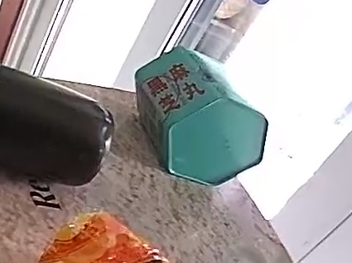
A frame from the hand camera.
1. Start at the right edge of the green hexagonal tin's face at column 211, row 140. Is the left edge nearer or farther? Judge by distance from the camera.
Nearer.
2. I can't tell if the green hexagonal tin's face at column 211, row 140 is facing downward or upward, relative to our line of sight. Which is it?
Down.
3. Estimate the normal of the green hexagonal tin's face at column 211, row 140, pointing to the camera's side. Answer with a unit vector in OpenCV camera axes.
[0.33, 0.61, -0.72]
